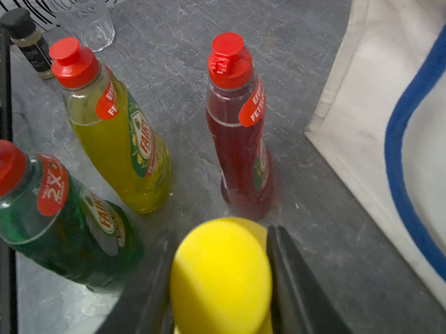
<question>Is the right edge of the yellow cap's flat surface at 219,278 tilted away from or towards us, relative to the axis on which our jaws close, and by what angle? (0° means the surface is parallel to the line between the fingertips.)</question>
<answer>Towards us by 6 degrees.</answer>
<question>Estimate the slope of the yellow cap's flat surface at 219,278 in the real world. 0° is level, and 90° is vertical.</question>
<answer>3 degrees.</answer>
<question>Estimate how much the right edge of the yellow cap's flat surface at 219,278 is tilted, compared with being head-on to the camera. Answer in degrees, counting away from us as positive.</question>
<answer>-6</answer>
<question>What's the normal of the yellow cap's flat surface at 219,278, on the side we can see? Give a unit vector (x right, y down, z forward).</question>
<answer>x=-0.10, y=-0.37, z=-0.92</answer>
